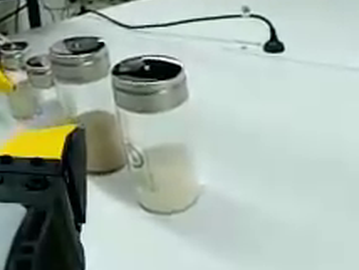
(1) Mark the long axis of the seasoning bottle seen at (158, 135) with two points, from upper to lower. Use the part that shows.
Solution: (147, 56) and (173, 213)
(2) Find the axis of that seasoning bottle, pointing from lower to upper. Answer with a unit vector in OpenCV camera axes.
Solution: x=-0.09, y=-0.85, z=-0.53
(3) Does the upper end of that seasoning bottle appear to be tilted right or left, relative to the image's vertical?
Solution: left
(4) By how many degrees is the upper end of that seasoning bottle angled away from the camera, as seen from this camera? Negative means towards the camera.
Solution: -33
